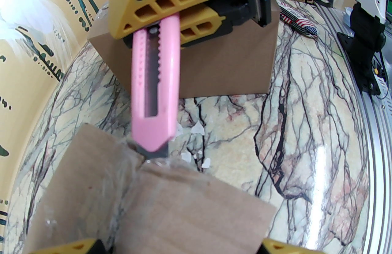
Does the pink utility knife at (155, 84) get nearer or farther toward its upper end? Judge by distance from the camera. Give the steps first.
Ends: upper (160, 12); lower (153, 158)
Axis, lower to upper (right, down, forward): (0.01, -0.99, 0.13)
Result: Farther

